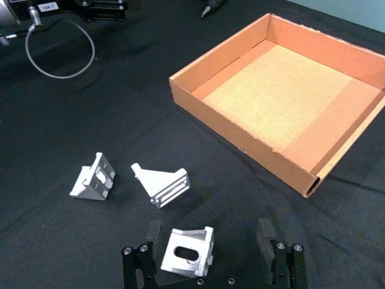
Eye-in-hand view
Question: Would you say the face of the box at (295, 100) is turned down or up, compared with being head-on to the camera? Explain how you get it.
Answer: Normal (right, down, forward): x=-0.07, y=-0.58, z=-0.81
Result: up

